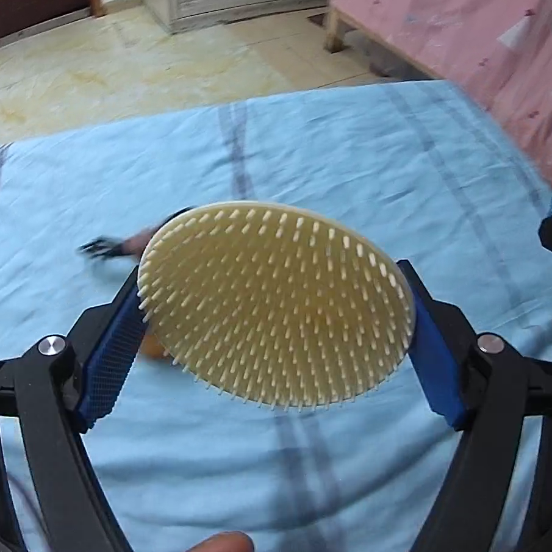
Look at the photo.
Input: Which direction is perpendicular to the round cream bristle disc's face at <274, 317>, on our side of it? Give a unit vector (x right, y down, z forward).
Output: (-0.11, 0.34, -0.93)
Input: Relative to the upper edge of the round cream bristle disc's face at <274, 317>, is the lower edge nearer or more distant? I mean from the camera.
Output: more distant
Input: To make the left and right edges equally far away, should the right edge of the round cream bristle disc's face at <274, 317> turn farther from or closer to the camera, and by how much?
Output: turn it farther from the camera by 8°
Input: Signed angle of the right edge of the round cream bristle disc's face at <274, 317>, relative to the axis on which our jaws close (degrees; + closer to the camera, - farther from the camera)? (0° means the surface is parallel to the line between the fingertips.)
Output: 8
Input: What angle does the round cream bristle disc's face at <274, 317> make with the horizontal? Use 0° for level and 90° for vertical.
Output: 49°
